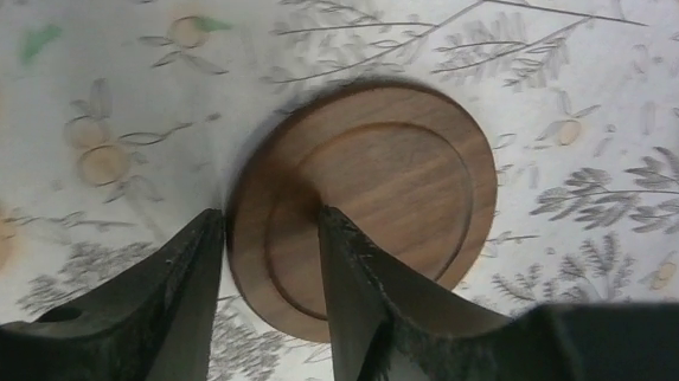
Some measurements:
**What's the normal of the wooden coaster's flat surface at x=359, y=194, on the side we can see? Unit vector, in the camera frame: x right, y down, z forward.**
[0.37, 0.41, -0.83]

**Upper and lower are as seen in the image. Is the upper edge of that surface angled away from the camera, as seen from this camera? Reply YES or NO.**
NO

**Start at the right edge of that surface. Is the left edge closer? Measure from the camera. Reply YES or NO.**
YES

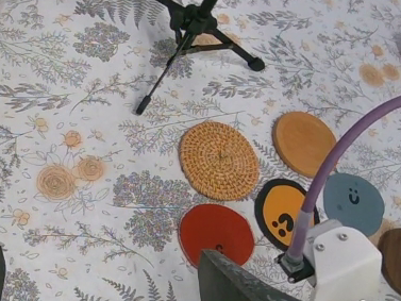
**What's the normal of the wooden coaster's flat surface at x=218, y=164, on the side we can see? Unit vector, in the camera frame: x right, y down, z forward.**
[0.42, -0.47, -0.77]

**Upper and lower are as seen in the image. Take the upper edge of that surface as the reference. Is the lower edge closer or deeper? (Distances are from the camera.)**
closer

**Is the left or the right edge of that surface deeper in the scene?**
right

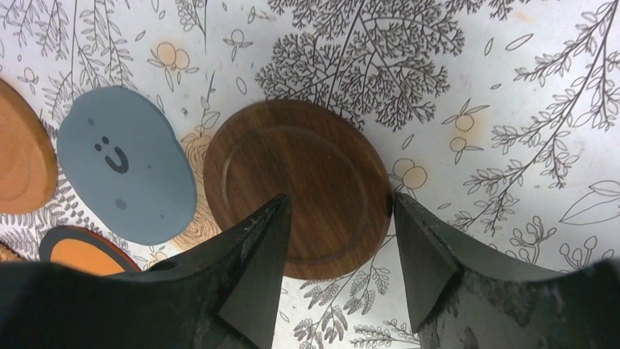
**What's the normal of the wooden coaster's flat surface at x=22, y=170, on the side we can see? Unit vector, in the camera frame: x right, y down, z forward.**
[-0.33, 0.40, -0.85]

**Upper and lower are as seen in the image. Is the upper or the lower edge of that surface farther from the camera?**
lower

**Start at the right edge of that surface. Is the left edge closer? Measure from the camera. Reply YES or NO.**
NO

